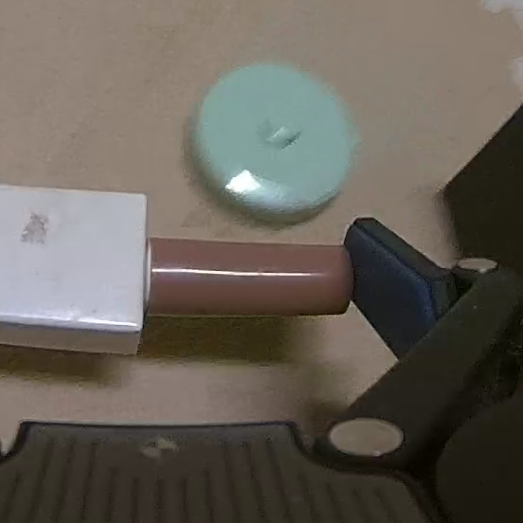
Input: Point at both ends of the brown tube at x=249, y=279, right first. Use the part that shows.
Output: x=352, y=281 and x=147, y=274
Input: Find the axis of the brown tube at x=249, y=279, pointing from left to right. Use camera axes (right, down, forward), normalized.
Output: x=0.98, y=0.04, z=0.19
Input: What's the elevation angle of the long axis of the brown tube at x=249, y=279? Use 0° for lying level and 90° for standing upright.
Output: 4 degrees.
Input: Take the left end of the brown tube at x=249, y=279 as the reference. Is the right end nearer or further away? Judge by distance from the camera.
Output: Further away.
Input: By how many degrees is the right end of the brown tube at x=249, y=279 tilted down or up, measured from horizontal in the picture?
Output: 2 degrees down.
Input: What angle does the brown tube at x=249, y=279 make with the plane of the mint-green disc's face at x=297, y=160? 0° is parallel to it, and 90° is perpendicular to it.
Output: 4 degrees.
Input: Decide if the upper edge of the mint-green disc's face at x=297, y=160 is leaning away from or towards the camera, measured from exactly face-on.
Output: Away from the camera.
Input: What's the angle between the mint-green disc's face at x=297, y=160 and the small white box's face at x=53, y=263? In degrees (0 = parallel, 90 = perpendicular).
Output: 6 degrees.
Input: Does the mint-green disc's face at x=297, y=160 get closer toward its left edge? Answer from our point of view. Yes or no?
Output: Yes.
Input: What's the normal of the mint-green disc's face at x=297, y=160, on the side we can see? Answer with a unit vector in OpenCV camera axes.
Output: x=0.26, y=-0.33, z=-0.91
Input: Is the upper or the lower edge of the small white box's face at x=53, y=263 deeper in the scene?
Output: The upper edge.
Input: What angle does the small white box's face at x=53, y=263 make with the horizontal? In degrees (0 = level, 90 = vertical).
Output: 6 degrees.
